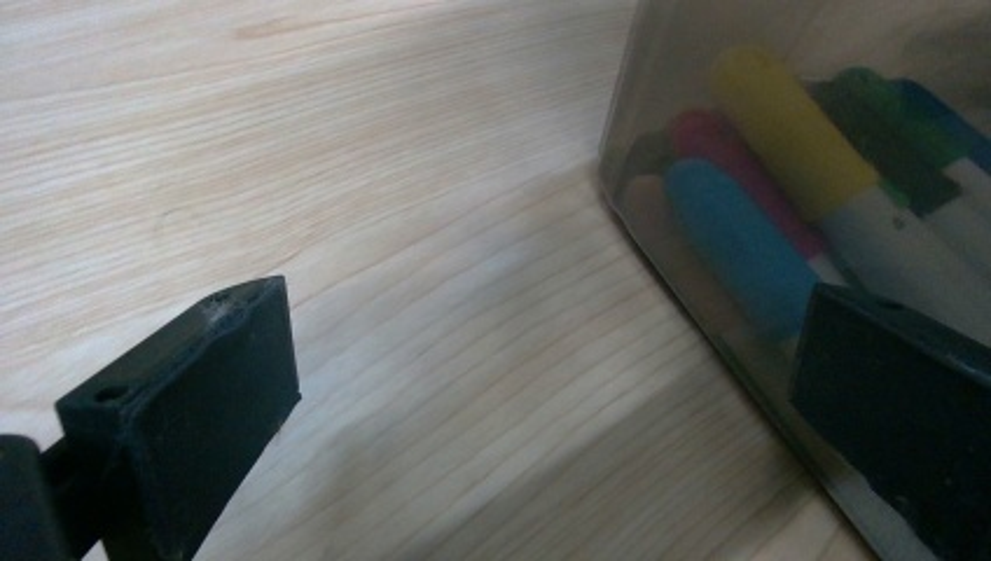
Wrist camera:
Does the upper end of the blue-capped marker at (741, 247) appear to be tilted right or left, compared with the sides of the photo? left
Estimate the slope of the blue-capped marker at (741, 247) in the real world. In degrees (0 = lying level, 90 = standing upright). 11°
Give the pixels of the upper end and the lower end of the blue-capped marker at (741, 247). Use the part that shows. (678, 161) and (809, 339)
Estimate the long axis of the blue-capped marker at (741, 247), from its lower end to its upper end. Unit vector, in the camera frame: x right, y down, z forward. (-0.52, -0.83, 0.17)
